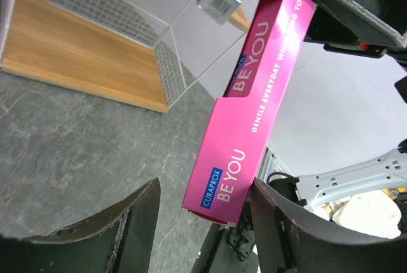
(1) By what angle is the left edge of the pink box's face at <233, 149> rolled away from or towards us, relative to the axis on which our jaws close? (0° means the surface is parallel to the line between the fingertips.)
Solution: Away from us by 4°
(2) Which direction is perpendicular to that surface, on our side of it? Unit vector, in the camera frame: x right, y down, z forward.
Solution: x=-0.09, y=-0.05, z=-0.99
